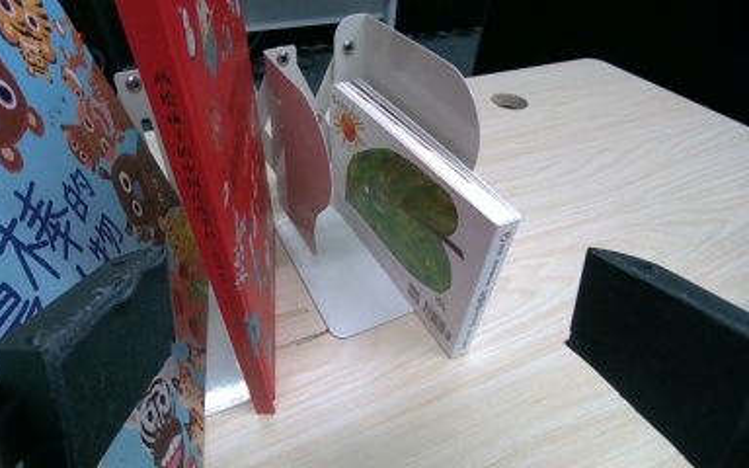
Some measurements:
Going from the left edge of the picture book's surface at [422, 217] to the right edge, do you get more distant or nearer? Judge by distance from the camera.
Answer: nearer
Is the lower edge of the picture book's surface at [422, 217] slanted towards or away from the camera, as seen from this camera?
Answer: away
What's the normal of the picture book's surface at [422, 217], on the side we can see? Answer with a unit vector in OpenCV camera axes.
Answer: [-0.85, 0.34, -0.40]
